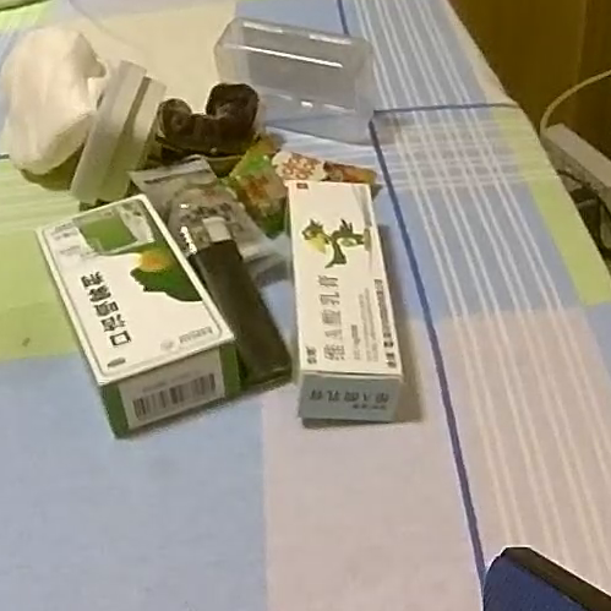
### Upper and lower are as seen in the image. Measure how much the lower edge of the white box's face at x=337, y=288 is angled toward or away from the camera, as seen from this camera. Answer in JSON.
{"direction": "toward", "degrees": 50}

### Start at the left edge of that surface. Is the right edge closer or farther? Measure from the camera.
Farther

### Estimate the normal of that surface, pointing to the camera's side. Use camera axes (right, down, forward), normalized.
[0.10, -0.74, -0.66]

